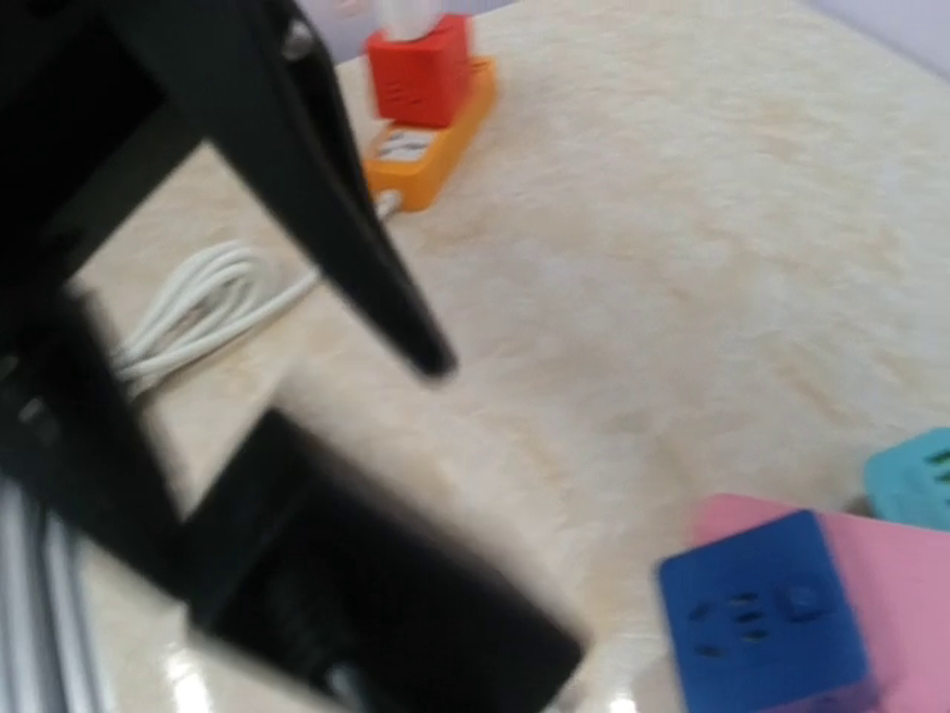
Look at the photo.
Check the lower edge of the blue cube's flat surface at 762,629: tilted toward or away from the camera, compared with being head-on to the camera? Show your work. Normal (right, down, forward): x=-0.46, y=-0.56, z=-0.69
Result: toward the camera
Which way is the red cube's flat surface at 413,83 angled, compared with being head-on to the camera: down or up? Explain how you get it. Normal (right, down, forward): x=-0.29, y=0.75, z=-0.59
Result: down
